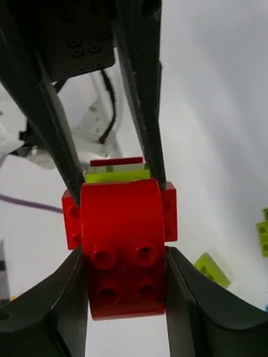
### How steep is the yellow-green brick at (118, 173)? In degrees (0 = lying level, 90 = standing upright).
47 deg

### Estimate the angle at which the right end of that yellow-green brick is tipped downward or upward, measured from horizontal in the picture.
upward by 4 deg

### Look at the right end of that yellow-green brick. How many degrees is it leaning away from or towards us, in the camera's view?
towards us by 4 deg

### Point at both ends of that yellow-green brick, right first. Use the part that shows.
(150, 171) and (85, 175)

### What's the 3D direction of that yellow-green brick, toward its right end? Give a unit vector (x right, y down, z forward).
x=1.00, y=-0.07, z=-0.01

